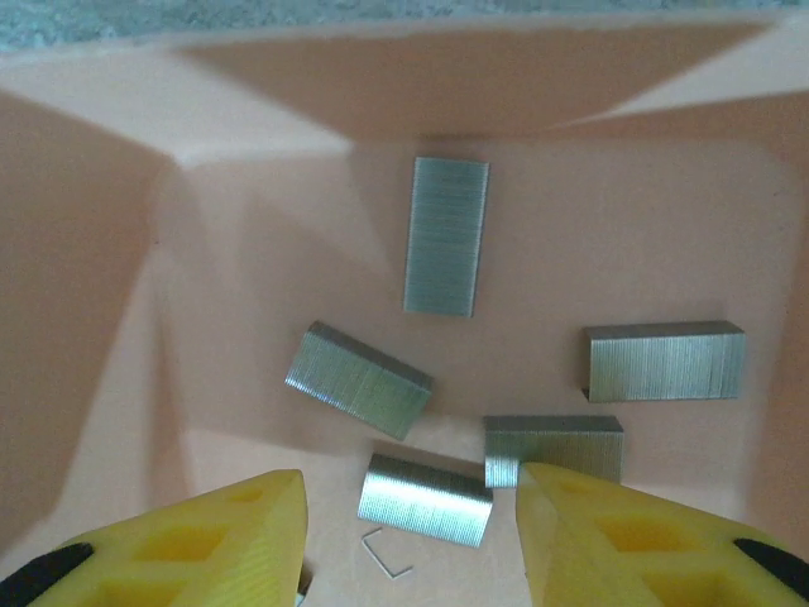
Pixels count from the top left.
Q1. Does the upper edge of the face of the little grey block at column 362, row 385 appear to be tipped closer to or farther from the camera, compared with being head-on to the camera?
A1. Closer to the camera

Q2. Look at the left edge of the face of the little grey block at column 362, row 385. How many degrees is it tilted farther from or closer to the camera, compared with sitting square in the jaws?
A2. 7° farther from the camera

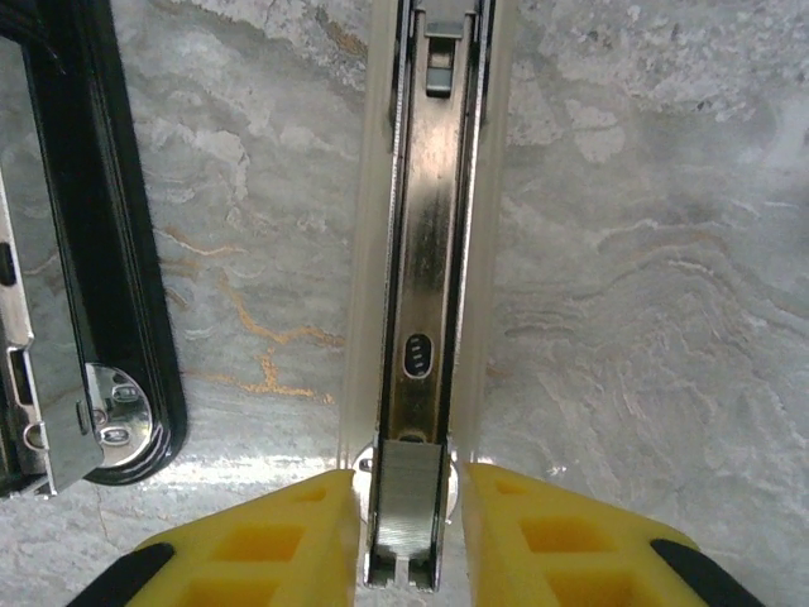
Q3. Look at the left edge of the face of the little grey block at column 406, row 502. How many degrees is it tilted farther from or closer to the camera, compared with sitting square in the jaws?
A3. 2° farther from the camera

